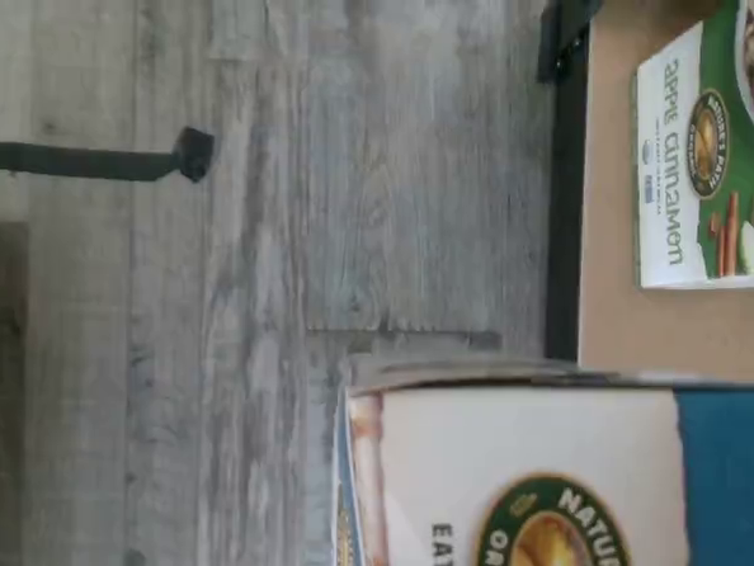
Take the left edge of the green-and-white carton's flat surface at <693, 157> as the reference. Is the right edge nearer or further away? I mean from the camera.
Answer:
nearer
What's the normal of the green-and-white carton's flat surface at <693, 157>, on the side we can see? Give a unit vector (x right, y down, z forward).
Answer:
[-0.99, 0.02, -0.10]
